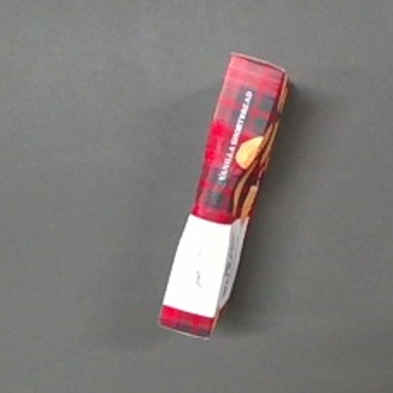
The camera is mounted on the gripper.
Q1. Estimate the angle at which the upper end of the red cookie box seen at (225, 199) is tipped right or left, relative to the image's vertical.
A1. Right by 16°

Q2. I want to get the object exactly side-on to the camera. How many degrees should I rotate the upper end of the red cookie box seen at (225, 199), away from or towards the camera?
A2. Turn it away from the camera by 7°

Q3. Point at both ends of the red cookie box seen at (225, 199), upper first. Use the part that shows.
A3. (264, 61) and (187, 333)

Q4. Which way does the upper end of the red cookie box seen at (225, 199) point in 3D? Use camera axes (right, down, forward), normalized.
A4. x=0.27, y=-0.95, z=-0.13

